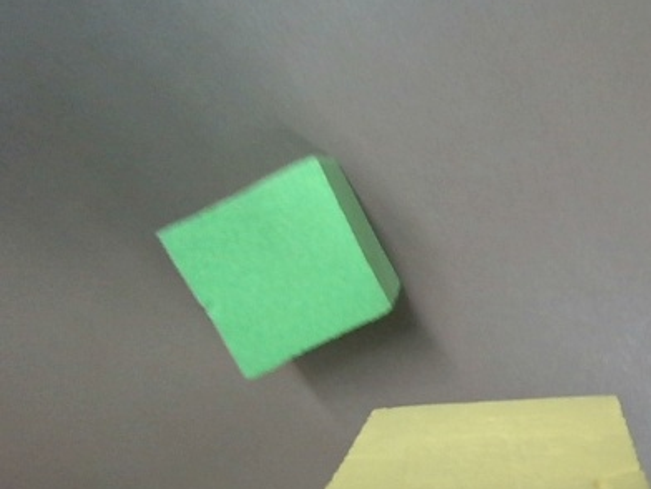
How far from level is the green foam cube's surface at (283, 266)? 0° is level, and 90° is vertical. 1 degree
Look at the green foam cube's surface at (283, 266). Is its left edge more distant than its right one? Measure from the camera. Yes
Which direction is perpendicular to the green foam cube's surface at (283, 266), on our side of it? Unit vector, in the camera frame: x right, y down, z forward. (-0.16, 0.07, -0.98)
